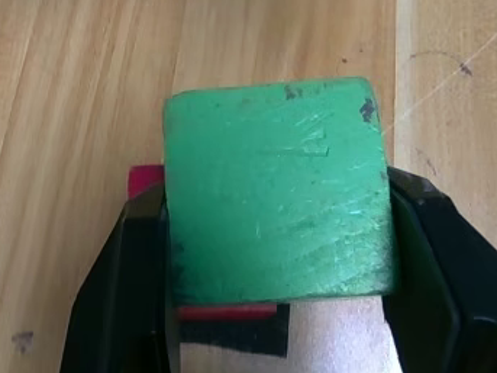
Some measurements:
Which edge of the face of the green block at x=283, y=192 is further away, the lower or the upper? the upper edge
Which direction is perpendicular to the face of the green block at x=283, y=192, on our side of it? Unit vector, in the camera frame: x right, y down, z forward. (-0.03, -0.23, -0.97)
